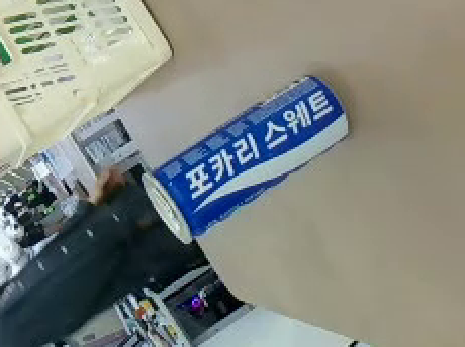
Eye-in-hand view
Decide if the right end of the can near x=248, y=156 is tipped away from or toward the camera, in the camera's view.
away from the camera
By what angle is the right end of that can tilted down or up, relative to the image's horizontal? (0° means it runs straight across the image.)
up by 34 degrees
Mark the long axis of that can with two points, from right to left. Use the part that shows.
x=336, y=98 and x=161, y=215
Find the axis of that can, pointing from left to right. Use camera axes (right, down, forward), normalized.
[0.80, -0.54, 0.27]
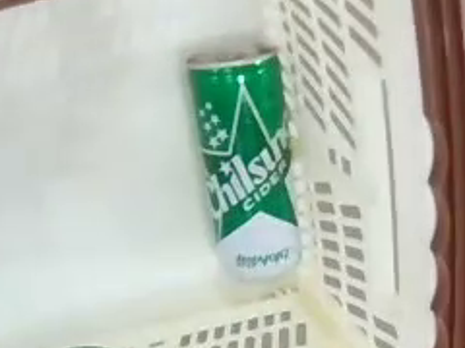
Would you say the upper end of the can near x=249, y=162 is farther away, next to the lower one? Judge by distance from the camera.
no
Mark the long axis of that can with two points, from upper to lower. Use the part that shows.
x=234, y=45 and x=260, y=279
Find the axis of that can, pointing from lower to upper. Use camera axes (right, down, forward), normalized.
[-0.10, -0.95, -0.31]
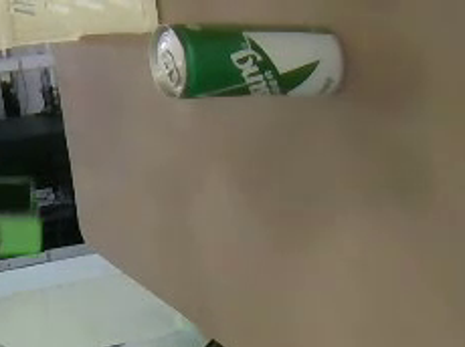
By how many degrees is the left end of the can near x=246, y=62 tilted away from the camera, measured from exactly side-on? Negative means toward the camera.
-30
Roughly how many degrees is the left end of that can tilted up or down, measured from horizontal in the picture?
up by 2 degrees
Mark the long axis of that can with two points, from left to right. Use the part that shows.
x=150, y=62 and x=342, y=67
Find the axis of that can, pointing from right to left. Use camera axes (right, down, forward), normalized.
[-0.88, 0.07, -0.46]
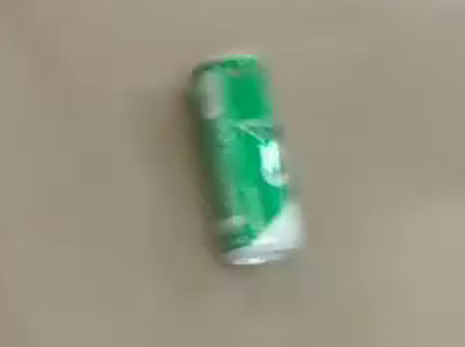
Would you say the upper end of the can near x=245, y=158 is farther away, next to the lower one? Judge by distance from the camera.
yes
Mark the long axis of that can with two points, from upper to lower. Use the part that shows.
x=226, y=55 and x=264, y=262
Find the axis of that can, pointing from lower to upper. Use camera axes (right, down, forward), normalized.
[-0.17, -0.95, 0.25]
